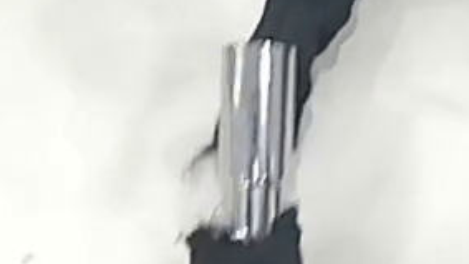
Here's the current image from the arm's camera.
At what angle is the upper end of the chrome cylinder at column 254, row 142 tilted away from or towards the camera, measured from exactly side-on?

Away from the camera by 4 degrees

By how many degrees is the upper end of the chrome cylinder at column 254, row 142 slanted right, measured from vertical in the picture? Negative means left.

3

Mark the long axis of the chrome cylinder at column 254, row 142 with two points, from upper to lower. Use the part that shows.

column 259, row 39 and column 249, row 241

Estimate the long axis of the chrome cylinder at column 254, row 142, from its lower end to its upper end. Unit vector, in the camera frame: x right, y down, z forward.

x=0.06, y=-0.99, z=0.09

